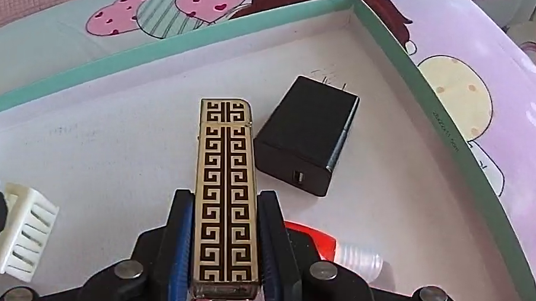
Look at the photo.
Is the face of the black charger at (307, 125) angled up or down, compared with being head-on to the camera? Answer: Up.
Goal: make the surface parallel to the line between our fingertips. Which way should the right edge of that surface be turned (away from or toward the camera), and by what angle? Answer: Turn it away from the camera by 5 degrees.
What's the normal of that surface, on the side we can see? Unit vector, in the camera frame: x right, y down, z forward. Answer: [0.01, -0.55, -0.84]
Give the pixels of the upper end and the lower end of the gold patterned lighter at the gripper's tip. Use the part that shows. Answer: (223, 98) and (228, 299)
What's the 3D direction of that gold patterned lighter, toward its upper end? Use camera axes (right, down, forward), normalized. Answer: [-0.10, -0.73, 0.67]
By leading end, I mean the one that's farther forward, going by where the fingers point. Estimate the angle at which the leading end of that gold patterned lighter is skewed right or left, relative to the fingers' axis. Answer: Left by 1 degree.
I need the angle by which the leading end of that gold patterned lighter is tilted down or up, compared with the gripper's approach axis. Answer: Up by 25 degrees.
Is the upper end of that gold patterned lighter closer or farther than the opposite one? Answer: Farther.
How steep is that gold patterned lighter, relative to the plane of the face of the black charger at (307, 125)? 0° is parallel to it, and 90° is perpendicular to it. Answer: 9 degrees.
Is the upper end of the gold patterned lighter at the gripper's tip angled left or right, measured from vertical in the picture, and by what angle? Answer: Left by 1 degree.
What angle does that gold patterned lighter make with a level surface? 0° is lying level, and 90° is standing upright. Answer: 12 degrees.
